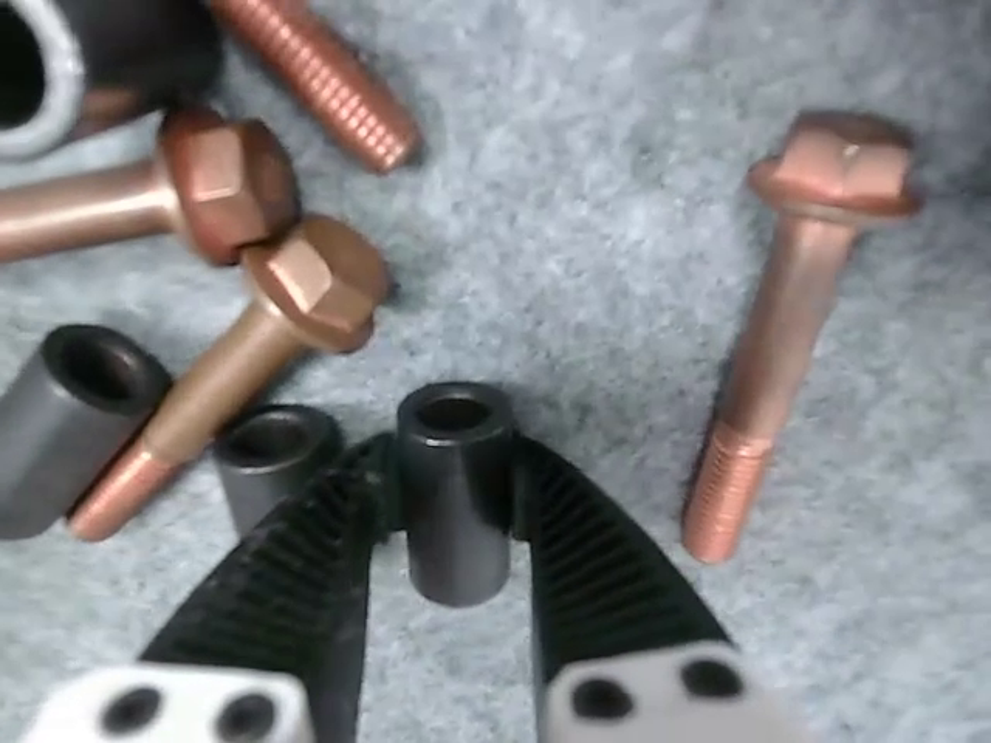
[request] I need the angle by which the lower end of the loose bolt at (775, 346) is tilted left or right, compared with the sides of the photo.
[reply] Left by 21 deg
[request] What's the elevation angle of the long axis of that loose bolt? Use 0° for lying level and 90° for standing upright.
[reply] 5 deg
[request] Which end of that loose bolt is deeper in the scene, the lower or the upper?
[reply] The lower end
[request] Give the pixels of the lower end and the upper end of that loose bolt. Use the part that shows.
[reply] (695, 558) and (864, 113)
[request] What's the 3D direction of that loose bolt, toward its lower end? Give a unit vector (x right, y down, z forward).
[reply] (-0.11, 0.84, 0.54)
